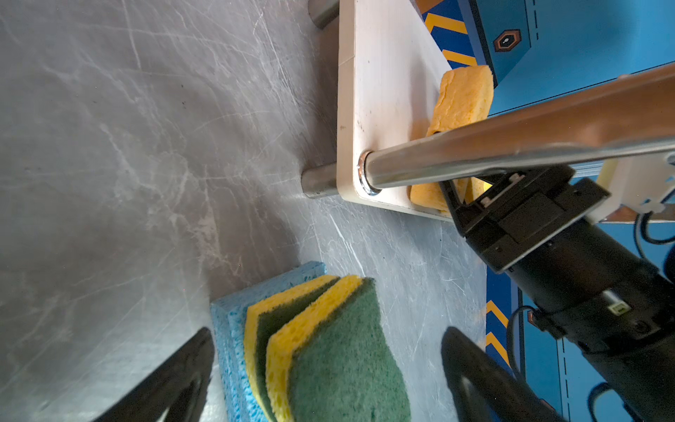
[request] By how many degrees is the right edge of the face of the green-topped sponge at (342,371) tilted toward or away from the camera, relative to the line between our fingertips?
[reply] away from the camera by 45°
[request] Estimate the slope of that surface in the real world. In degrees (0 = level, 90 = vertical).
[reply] 1°
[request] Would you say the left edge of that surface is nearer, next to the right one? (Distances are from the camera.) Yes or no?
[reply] yes
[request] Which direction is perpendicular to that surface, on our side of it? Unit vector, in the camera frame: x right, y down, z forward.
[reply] [0.74, -0.06, -0.67]
